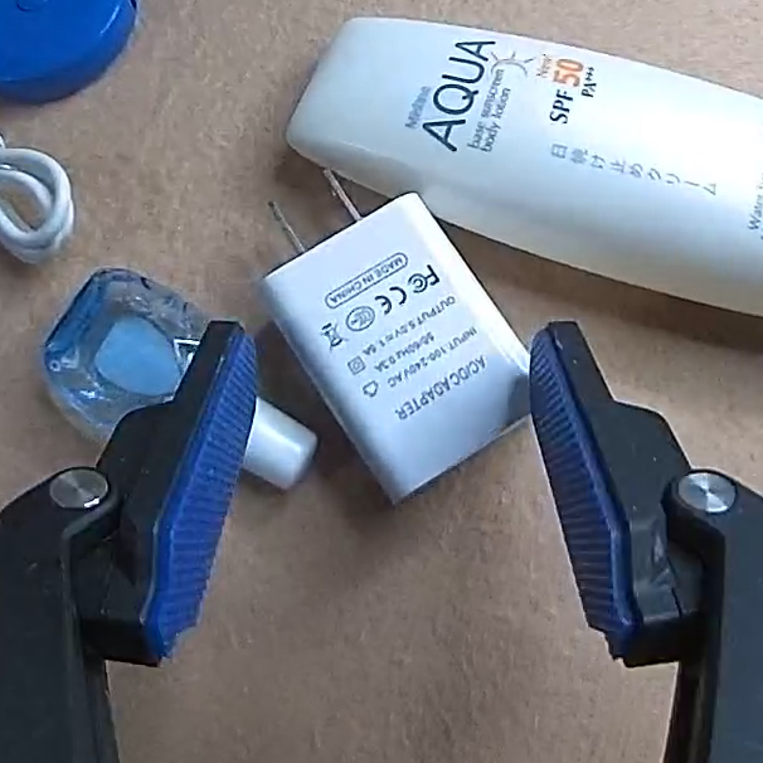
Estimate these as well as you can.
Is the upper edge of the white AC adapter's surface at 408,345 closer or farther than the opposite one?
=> Farther
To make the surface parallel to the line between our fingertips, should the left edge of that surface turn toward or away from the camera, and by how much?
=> Turn it toward the camera by 2 degrees
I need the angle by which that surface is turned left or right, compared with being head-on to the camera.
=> 0 degrees
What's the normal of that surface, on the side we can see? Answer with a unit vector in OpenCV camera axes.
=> (-0.04, -0.15, -0.99)
